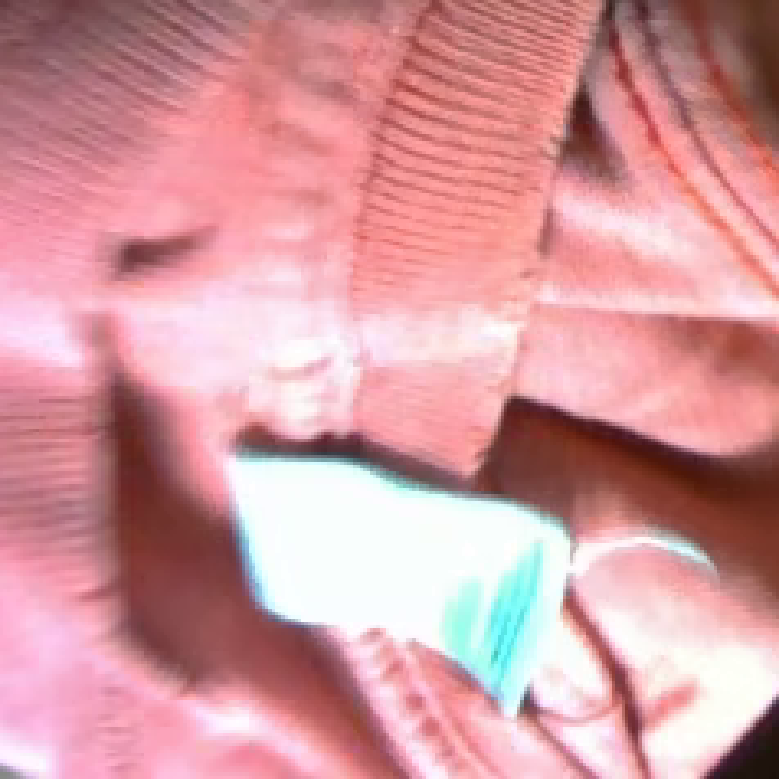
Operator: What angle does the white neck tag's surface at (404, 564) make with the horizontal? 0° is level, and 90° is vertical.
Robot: 9°
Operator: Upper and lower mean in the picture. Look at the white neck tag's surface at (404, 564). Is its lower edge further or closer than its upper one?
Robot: further
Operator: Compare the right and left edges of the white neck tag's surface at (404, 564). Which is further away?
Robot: the left edge
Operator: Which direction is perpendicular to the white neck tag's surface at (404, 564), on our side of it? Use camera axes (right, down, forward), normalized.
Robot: x=-0.34, y=0.65, z=-0.68
